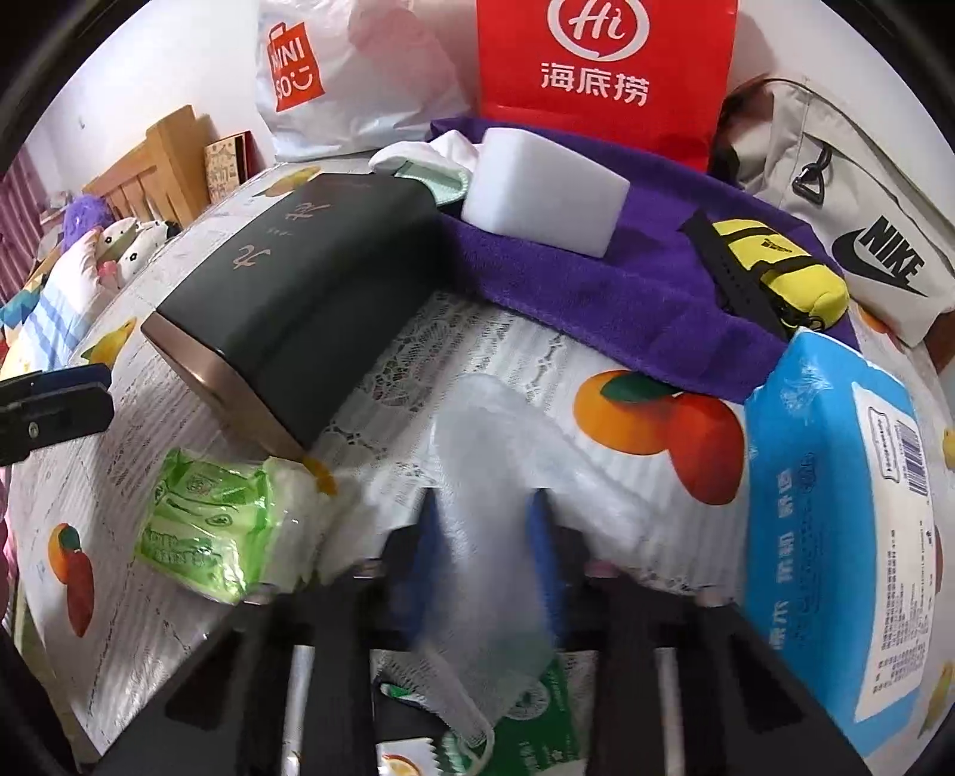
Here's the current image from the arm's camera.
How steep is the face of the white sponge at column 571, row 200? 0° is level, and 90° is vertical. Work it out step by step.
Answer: Normal (right, down, forward): [0.54, 0.55, -0.64]
Up: [-0.03, -0.55, -0.83]
Result: 78 degrees
